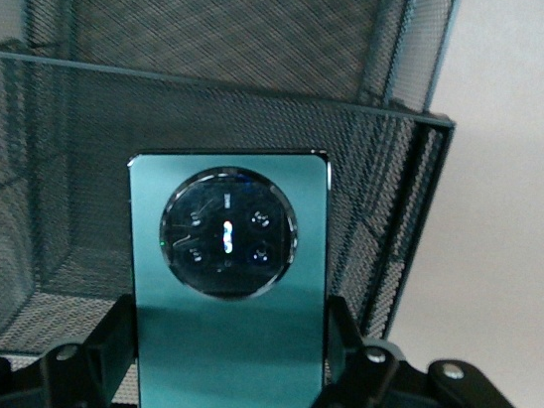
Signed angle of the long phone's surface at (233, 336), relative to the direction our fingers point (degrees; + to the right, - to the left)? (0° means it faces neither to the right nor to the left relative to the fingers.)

-2

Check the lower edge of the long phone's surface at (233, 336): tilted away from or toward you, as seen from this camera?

away from me

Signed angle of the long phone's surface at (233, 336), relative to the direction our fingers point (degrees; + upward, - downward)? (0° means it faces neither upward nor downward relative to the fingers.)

-2

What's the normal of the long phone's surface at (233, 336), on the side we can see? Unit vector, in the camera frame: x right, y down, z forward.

(0.01, 0.23, -0.97)

